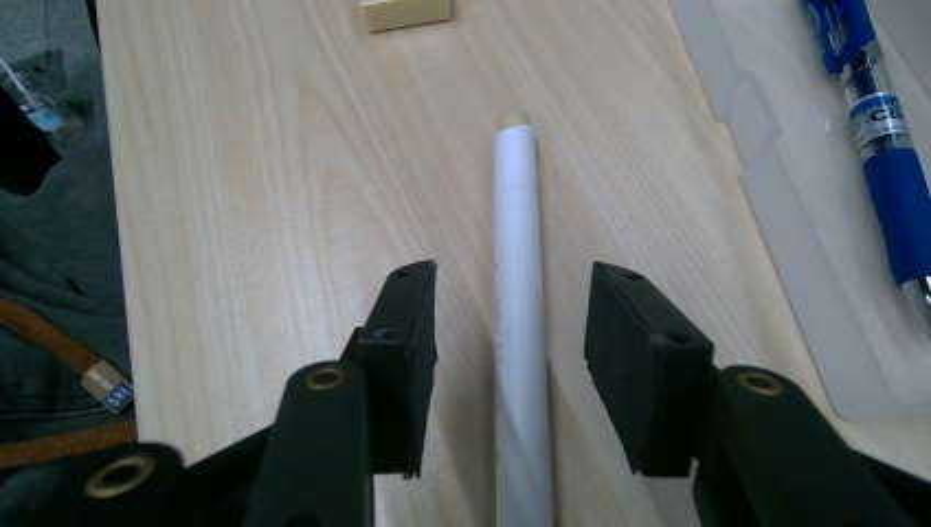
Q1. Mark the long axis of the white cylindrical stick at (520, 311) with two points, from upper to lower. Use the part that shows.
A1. (515, 112) and (525, 526)

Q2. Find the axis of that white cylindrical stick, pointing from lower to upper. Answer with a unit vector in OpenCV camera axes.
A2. [0.02, -0.92, 0.39]

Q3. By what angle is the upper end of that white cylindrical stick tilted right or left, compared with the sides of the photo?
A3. 1° left

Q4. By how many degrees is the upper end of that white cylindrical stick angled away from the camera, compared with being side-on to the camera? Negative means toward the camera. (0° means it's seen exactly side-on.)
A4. 21

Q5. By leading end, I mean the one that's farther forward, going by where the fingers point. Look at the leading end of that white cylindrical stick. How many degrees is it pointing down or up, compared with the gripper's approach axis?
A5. 49° up

